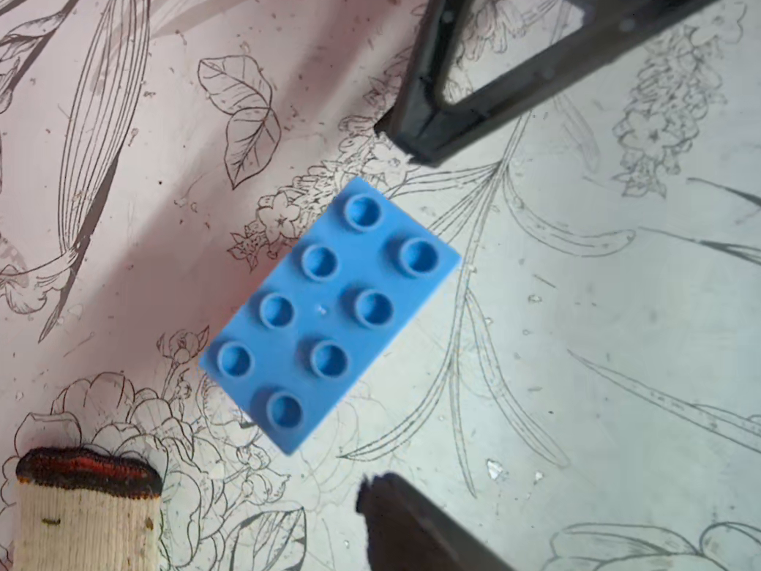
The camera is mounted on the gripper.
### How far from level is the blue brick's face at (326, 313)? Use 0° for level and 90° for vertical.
1°

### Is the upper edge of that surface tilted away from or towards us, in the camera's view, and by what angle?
away by 3°

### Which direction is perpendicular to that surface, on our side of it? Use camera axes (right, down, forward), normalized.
[0.20, -0.11, -0.97]

